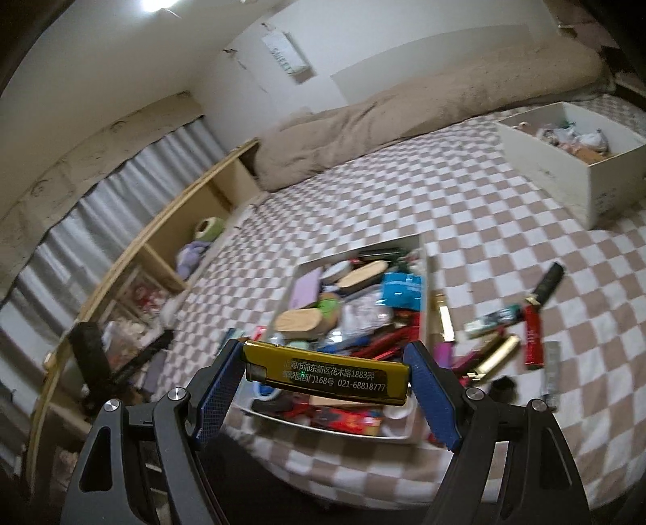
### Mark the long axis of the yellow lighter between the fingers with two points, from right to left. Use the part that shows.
column 408, row 389 and column 240, row 356

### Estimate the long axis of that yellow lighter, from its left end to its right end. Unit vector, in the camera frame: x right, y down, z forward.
[0.98, 0.15, -0.15]

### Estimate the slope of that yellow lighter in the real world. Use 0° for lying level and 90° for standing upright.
32°

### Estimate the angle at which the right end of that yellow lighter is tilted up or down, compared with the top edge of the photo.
11° down

